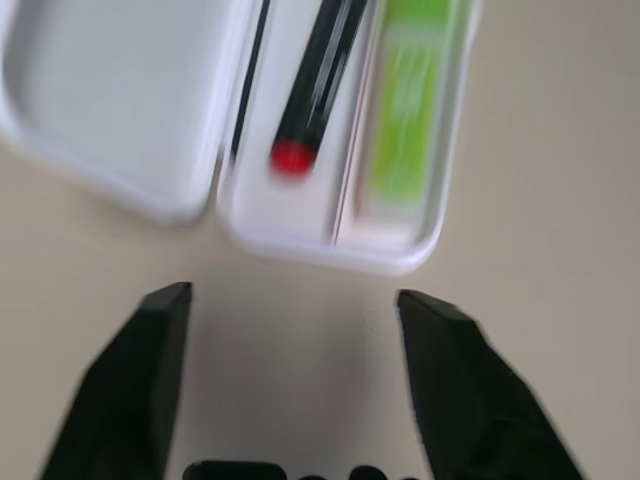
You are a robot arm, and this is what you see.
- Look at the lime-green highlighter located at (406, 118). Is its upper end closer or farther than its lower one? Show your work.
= Ends: upper (419, 0); lower (395, 220)
Axis, lower to upper (right, down, forward): x=0.11, y=-0.98, z=0.15
Result: Farther.
